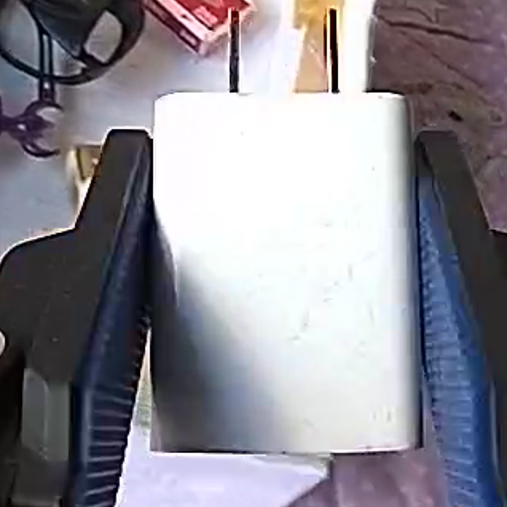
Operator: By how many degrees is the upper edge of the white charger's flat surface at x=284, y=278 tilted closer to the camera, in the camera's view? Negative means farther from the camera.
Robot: -6
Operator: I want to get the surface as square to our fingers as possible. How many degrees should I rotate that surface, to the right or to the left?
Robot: turn it 2° right
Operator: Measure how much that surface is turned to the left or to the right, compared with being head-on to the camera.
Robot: 0°
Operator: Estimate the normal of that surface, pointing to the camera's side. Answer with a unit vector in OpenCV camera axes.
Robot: x=-0.04, y=-0.12, z=-0.99
